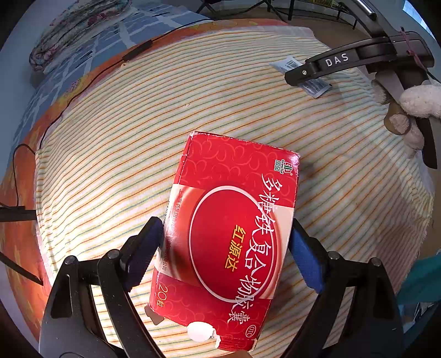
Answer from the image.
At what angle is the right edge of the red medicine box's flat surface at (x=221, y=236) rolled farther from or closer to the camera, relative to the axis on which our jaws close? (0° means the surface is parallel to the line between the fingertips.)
4 degrees closer
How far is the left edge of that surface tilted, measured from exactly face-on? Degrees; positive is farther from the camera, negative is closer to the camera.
3
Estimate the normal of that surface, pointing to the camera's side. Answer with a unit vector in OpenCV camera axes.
(-0.06, -0.30, -0.95)
